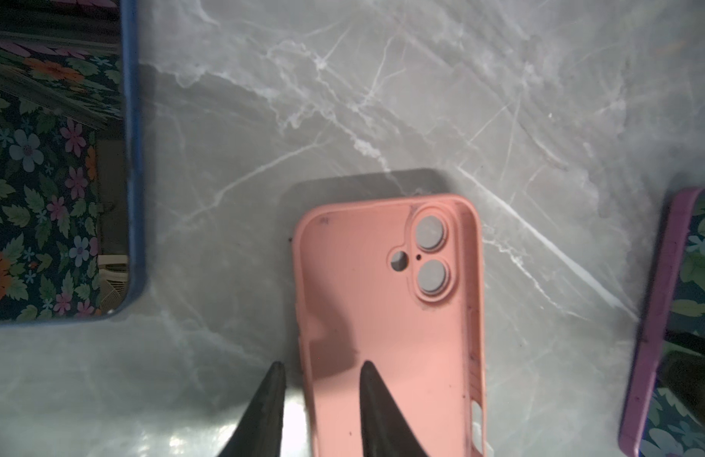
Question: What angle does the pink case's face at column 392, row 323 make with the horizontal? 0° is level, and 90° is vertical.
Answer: 2°

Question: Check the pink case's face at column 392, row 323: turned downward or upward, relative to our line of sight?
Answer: Down

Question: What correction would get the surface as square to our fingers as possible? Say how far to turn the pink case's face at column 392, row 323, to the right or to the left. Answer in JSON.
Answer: {"turn": "left", "degrees": 13}

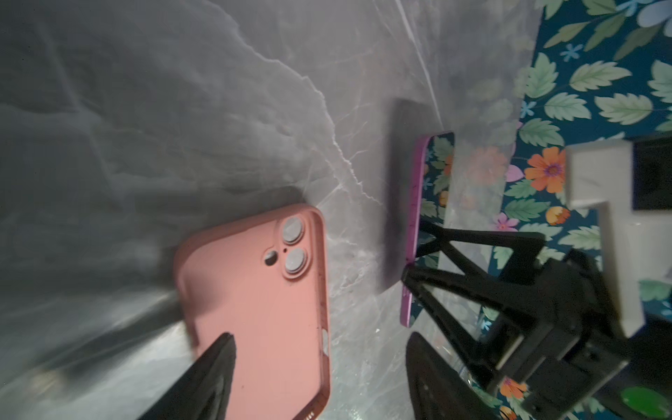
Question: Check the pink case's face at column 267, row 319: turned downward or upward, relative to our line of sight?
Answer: Down

